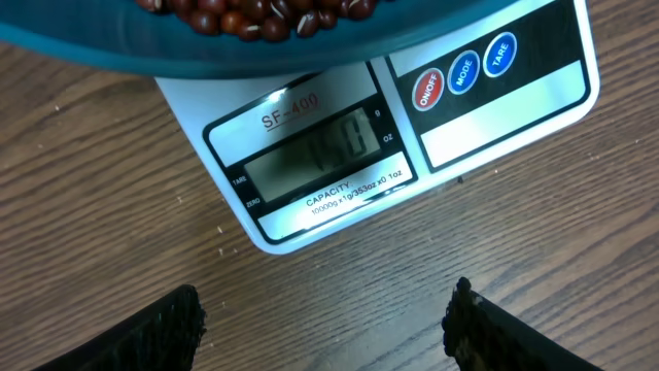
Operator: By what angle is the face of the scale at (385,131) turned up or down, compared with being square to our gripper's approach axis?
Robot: Up by 8 deg.
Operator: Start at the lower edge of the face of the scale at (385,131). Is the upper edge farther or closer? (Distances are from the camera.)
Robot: Closer.
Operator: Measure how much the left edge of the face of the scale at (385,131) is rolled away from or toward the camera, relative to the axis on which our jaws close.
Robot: Toward by 3 deg.
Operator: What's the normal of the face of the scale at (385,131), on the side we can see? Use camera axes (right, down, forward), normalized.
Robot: x=0.05, y=0.31, z=-0.95
